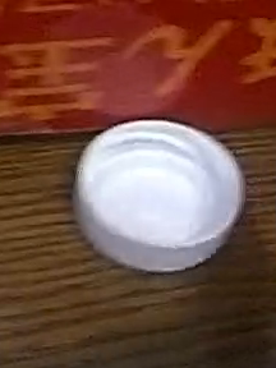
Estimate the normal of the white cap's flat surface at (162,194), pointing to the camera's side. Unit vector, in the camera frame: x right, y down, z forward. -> x=0.27, y=-0.54, z=-0.80
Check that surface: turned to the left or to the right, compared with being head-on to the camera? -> right
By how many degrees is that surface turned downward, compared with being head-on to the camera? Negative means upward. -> -34
